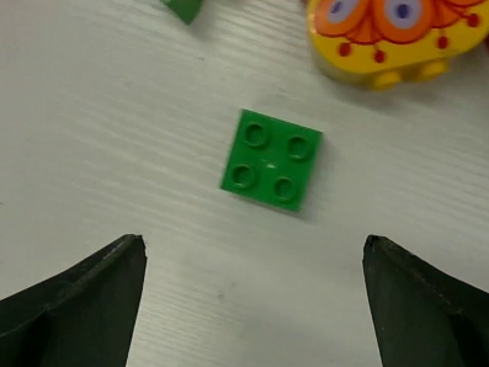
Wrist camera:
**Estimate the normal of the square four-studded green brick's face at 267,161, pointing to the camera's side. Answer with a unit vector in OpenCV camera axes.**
(-0.14, 0.08, -0.99)

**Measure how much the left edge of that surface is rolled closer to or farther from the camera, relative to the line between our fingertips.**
6 degrees farther from the camera

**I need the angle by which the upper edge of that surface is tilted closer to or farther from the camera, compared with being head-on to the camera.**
2 degrees closer to the camera

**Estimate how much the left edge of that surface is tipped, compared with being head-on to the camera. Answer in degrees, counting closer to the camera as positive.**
-5

